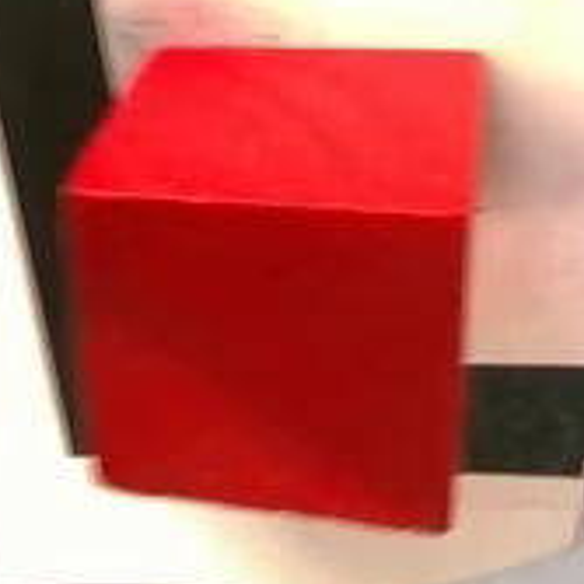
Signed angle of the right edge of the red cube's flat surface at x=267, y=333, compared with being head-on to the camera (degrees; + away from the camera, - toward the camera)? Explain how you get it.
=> Normal (right, down, forward): (-0.18, 0.51, -0.84)
Result: -13
